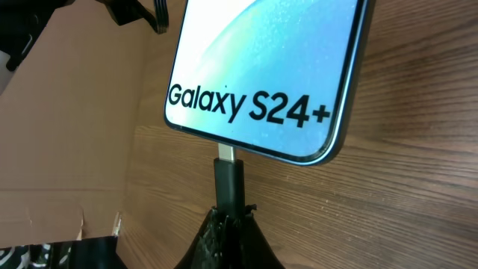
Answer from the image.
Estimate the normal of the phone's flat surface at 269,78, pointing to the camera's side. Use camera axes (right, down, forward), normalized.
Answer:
[-0.56, -0.12, -0.82]
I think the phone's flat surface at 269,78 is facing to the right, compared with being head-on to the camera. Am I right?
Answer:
no
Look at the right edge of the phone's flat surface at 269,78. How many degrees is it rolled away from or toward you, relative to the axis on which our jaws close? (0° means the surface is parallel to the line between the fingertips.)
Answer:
toward me by 34 degrees
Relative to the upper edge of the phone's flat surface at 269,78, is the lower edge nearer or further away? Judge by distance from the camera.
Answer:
nearer
